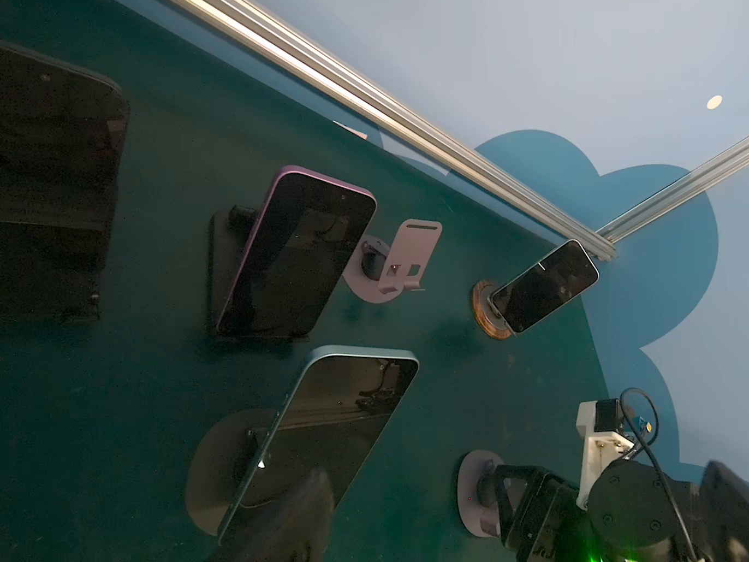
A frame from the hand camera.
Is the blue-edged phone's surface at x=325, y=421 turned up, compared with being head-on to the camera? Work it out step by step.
Normal (right, down, forward): (0.30, 0.55, -0.78)
Result: No.
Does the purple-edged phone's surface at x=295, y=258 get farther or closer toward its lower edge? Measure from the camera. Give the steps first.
Normal (right, down, forward): (0.27, 0.67, -0.69)
Result: Farther.
